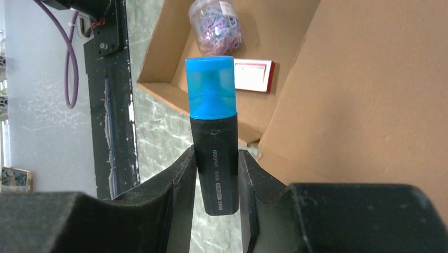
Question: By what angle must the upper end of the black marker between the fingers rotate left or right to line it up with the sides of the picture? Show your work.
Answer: Ends: upper x=209, y=56; lower x=220, y=215
Result: turn it 4 degrees right

